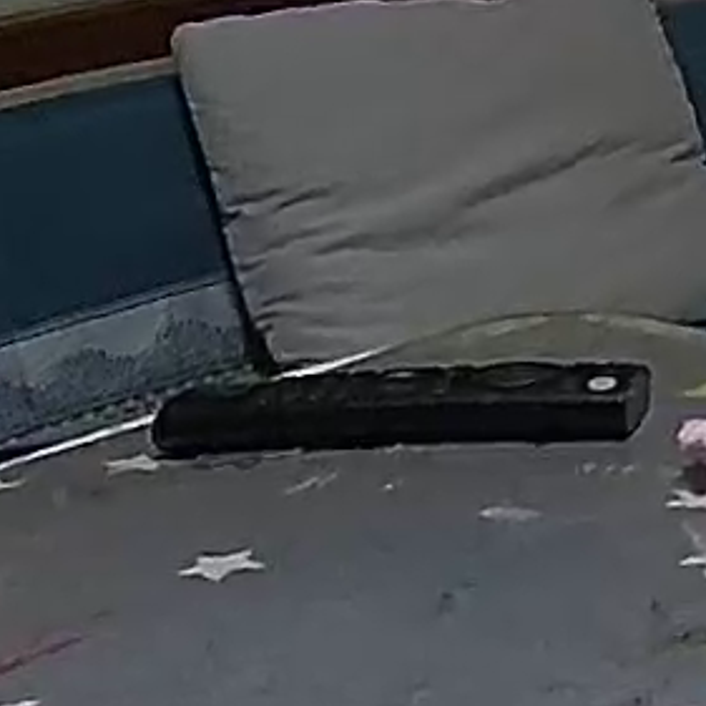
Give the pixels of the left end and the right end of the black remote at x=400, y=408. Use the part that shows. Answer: x=151, y=426 and x=649, y=400
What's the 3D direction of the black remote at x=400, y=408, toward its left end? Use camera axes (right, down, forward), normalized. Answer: (-0.93, 0.05, 0.36)
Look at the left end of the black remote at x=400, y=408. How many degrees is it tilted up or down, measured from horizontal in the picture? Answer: down by 3°
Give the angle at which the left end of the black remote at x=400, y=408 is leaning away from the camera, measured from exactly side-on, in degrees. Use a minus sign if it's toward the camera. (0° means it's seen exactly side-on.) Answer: 20
